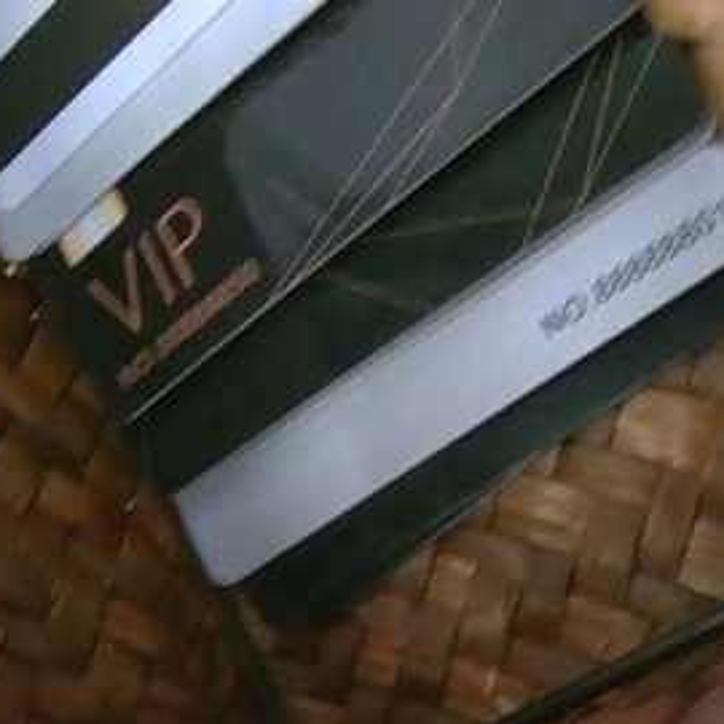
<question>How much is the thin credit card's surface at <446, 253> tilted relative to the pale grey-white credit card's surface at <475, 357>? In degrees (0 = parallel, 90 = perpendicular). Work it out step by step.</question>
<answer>Normal (right, down, forward): (-0.45, -0.06, -0.89)
Other normal: (-0.44, -0.05, -0.90)
Result: 1 deg</answer>
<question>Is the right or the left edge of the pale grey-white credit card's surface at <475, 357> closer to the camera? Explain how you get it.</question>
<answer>Normal (right, down, forward): (-0.44, -0.05, -0.90)
Result: The right edge</answer>
